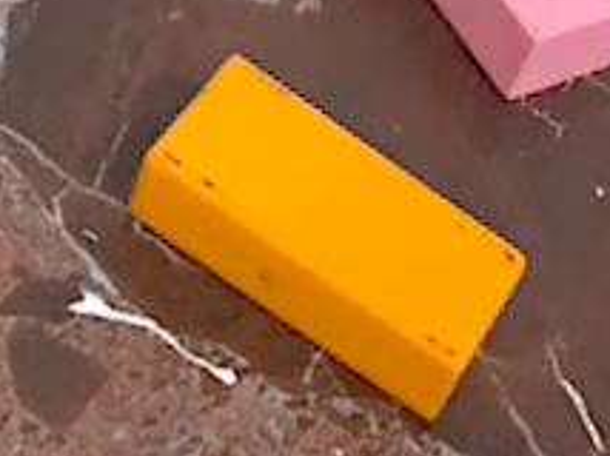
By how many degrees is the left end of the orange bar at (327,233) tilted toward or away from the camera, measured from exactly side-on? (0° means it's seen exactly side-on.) away by 6 degrees
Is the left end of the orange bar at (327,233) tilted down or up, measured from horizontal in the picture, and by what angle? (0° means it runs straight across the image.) up by 36 degrees
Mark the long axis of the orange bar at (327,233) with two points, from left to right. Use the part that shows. (168,119) and (483,345)
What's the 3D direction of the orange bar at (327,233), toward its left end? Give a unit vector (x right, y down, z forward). [-0.83, -0.55, 0.12]
